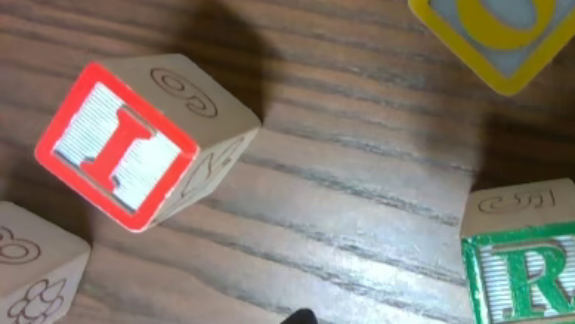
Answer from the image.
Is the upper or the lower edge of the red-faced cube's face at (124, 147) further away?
the lower edge
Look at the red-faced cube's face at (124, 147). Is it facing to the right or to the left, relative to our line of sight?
to the left
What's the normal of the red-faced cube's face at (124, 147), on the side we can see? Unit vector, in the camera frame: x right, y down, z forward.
(-0.39, 0.25, -0.88)
